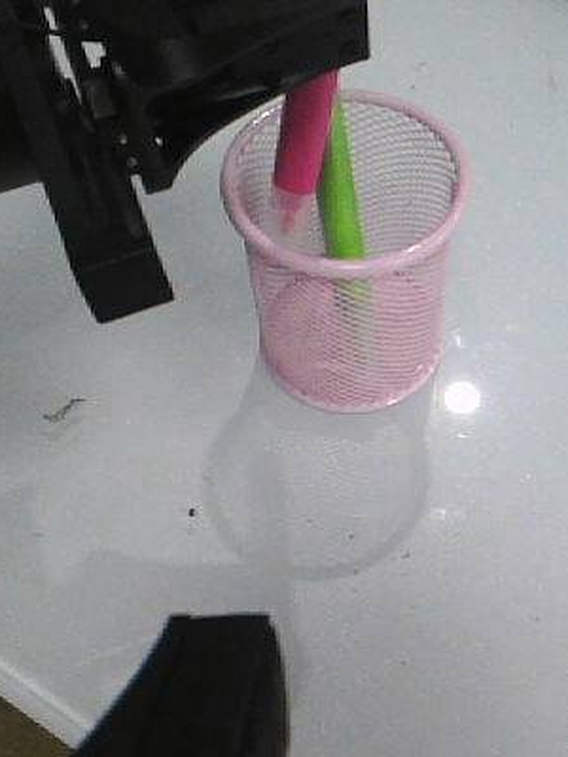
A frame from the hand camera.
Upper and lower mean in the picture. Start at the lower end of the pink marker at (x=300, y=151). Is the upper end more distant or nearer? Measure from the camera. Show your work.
Ends: upper (x=319, y=65); lower (x=282, y=232)
Axis, lower to upper (right, down, forward): [0.13, -0.43, -0.90]
Result: nearer
